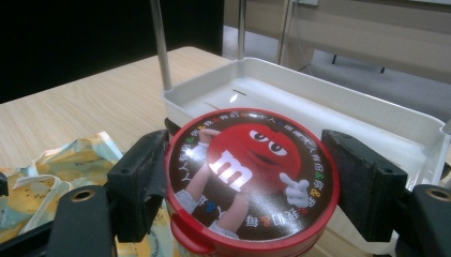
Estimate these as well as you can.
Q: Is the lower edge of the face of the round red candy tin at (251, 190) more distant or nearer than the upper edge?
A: nearer
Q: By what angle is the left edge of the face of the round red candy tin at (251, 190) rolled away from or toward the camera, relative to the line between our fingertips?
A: toward the camera by 3 degrees
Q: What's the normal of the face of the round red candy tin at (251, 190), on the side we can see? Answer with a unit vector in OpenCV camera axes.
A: (0.06, -0.71, -0.71)
